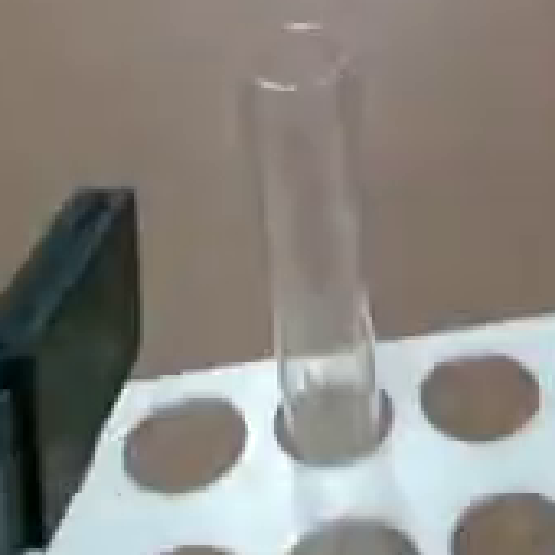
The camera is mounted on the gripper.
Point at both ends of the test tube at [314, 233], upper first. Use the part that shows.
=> [290, 25] and [341, 461]
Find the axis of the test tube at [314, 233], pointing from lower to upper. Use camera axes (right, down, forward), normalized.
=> x=-0.12, y=-0.77, z=-0.63
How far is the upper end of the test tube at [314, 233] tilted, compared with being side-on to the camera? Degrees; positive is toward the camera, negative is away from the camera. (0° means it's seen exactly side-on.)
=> 38
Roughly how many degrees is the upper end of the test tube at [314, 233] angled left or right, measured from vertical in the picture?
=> 7° left.
